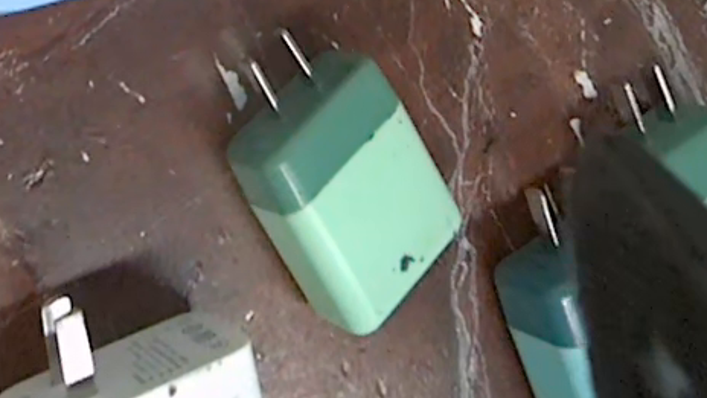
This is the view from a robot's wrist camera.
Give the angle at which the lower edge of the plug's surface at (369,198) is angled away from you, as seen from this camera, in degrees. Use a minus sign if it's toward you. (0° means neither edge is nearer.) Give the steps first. Normal (right, down, forward): x=0.56, y=0.13, z=-0.82
Result: 9
